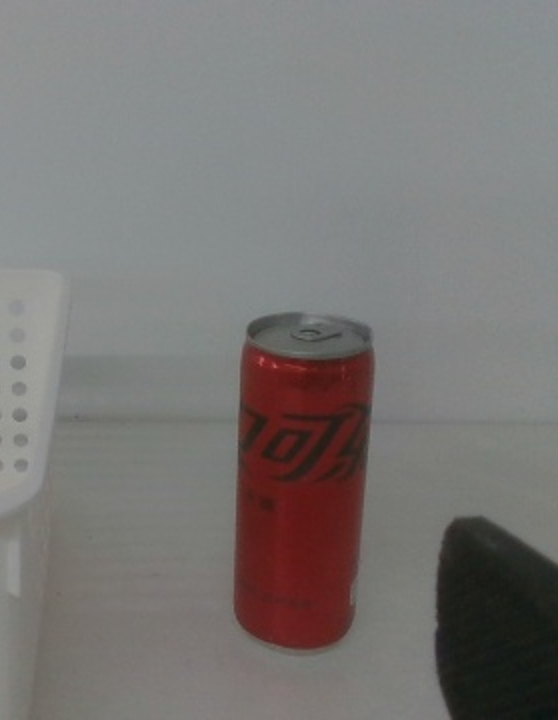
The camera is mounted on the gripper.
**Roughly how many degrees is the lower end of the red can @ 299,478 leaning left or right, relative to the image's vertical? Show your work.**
Ends: lower 298,648; upper 301,315
Result: left by 1°

